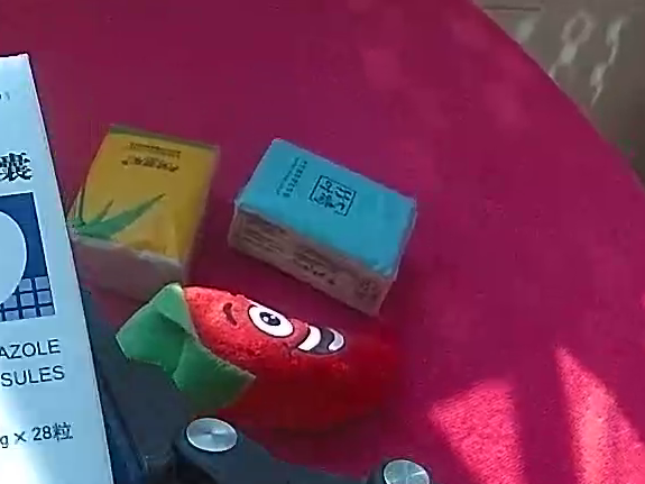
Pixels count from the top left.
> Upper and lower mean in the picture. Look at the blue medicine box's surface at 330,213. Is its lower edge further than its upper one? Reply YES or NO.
NO
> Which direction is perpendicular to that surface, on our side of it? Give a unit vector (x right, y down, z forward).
x=0.30, y=-0.64, z=-0.71
